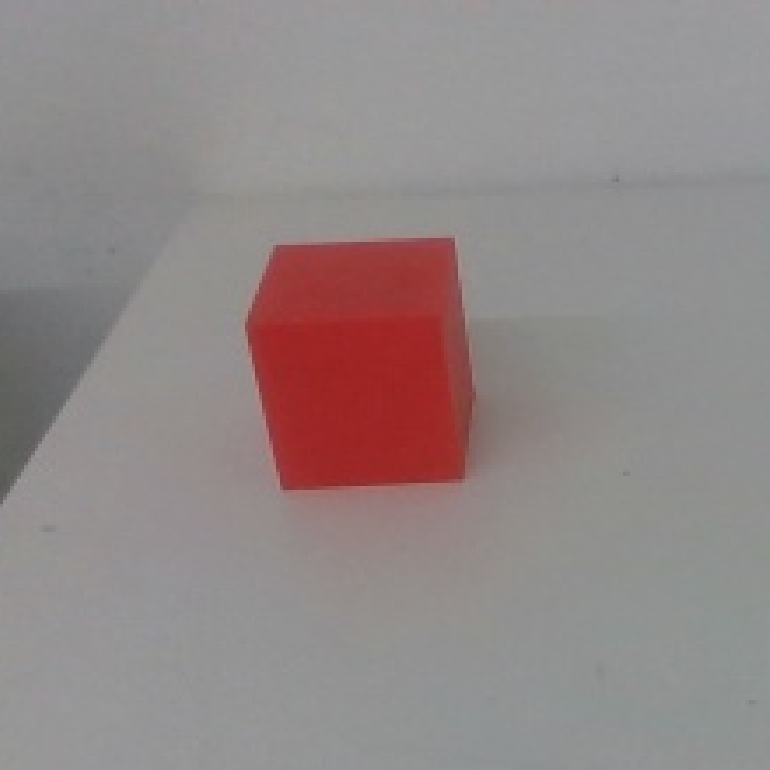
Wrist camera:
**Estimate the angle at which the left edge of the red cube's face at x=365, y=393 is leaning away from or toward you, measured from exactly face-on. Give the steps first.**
Normal (right, down, forward): x=-0.09, y=0.54, z=-0.84
Result: 7° away from me.

